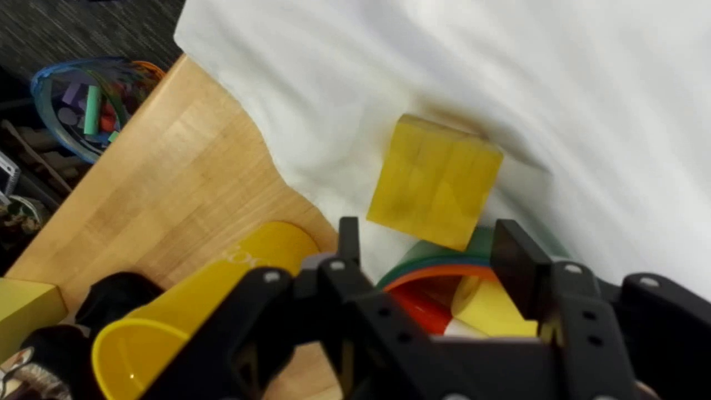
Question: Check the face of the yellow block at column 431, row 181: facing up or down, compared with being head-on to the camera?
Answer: Down

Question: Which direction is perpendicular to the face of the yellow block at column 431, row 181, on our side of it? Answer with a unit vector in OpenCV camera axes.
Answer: x=-0.23, y=0.19, z=-0.95

